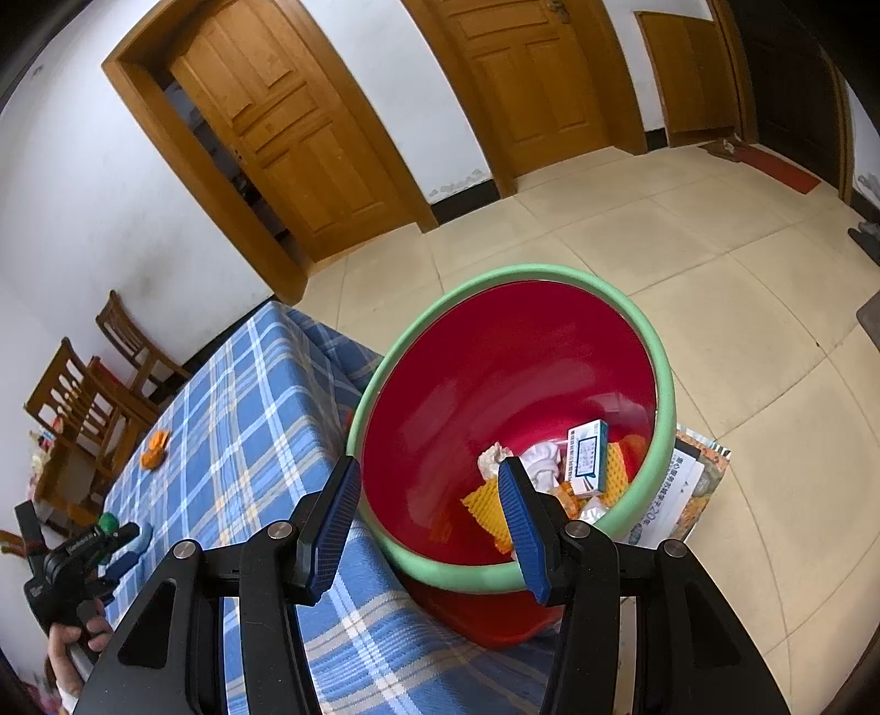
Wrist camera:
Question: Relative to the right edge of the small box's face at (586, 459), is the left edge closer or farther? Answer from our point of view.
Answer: Farther.

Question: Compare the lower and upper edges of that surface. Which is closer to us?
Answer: The lower edge.

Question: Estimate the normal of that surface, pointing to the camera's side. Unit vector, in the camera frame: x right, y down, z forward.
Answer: x=-0.79, y=-0.49, z=-0.36

